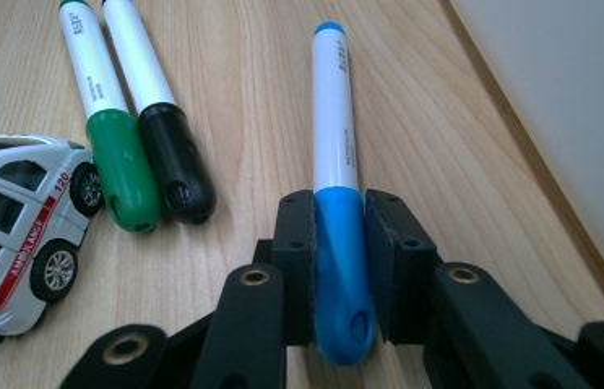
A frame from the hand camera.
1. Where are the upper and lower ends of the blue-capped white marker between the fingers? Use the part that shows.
(x=327, y=22) and (x=347, y=363)
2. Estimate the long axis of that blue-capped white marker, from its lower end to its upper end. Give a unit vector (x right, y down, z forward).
x=0.00, y=-0.87, z=0.49
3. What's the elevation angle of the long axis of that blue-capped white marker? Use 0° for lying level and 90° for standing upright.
1°
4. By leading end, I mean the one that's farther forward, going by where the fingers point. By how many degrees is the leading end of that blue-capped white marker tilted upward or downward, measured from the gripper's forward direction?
43° upward
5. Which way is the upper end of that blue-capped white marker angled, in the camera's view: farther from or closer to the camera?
farther from the camera
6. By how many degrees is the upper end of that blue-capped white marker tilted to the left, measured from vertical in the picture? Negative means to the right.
3
